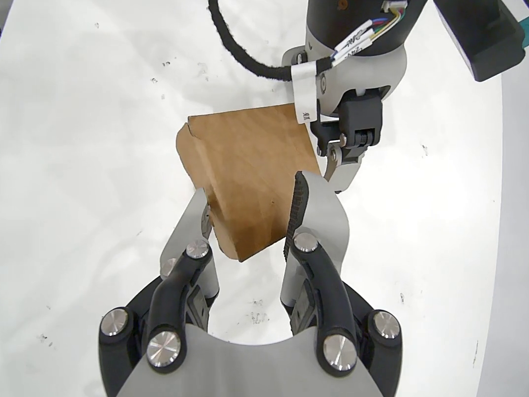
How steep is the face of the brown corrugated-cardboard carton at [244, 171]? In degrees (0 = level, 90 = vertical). 16 degrees
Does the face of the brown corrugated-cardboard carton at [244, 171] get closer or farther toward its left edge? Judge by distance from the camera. closer
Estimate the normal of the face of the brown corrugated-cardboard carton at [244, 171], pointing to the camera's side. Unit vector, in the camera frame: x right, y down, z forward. (0.45, 0.01, -0.89)
